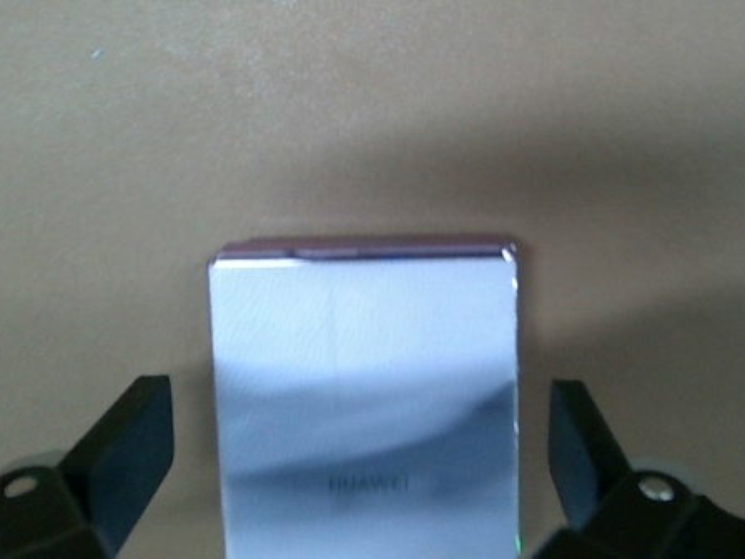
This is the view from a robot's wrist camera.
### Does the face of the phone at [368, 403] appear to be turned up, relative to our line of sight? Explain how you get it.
Normal (right, down, forward): (-0.07, 0.26, -0.96)
Result: No.

